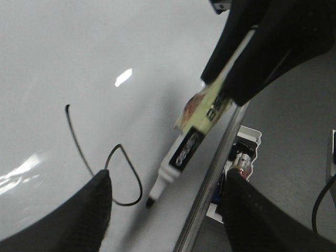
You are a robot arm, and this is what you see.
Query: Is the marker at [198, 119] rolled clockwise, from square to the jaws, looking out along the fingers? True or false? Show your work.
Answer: Ends: upper [251, 27]; lower [148, 208]
Axis, lower to upper (right, down, forward): [0.50, -0.84, 0.22]
Fingers: [-0.01, -0.39, 0.92]
Result: true
